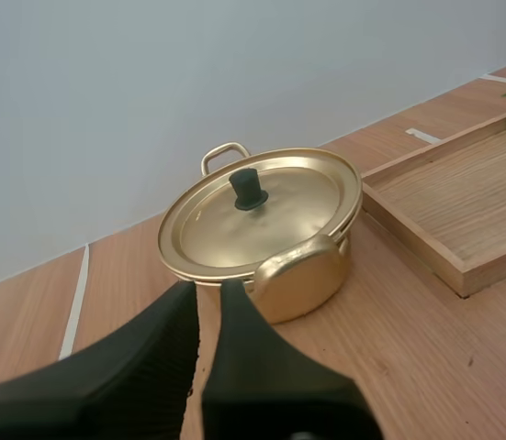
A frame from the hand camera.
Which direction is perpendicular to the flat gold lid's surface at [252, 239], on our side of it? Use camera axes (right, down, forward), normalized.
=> [-0.32, -0.77, -0.55]
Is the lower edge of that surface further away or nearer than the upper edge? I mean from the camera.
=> nearer
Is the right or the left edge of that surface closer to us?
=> the right edge
